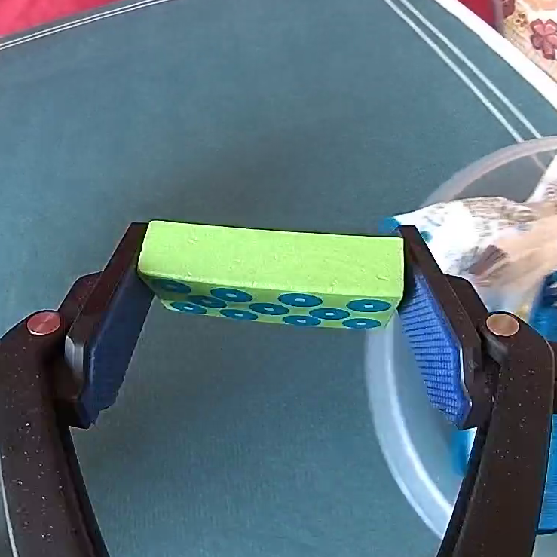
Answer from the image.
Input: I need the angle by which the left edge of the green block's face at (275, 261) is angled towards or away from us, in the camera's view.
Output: Away from us by 5 degrees.
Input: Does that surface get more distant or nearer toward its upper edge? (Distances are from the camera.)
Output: More distant.
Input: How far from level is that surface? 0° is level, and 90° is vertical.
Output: 14 degrees.
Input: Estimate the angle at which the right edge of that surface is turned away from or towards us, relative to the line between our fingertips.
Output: Towards us by 6 degrees.
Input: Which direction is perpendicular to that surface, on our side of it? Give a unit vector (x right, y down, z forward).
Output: [-0.08, -0.30, -0.95]
